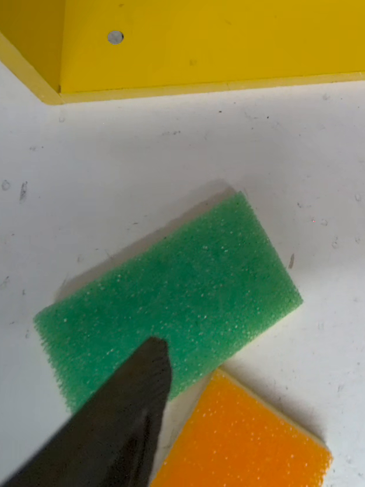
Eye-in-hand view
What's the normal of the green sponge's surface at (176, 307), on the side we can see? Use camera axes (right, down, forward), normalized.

x=-0.13, y=-0.12, z=-0.98

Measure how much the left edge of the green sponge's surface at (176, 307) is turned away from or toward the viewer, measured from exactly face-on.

8 degrees away from the viewer

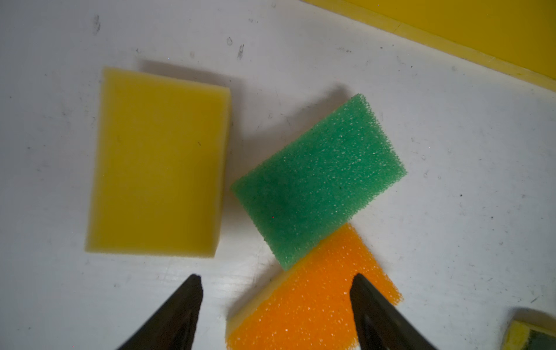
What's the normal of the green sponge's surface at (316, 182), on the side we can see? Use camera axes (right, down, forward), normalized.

x=0.17, y=0.05, z=-0.98

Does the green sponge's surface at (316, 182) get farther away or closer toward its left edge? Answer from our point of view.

Closer

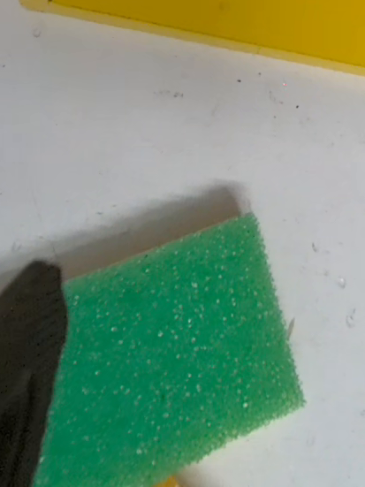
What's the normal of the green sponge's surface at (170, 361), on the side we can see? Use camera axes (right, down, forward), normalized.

x=0.19, y=0.05, z=-0.98

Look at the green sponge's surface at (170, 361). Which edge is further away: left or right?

The right edge

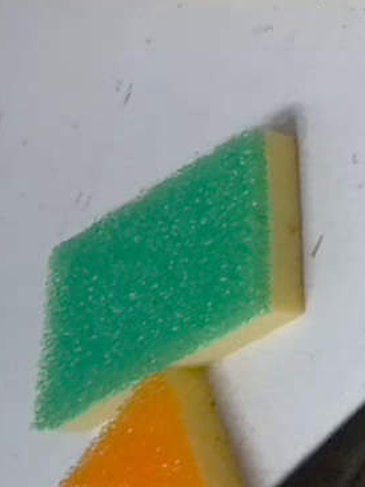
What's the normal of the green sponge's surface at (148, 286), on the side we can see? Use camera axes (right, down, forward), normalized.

x=-0.82, y=-0.13, z=-0.56

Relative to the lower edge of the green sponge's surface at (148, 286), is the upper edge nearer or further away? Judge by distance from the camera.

Further away

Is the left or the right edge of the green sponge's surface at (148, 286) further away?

The left edge

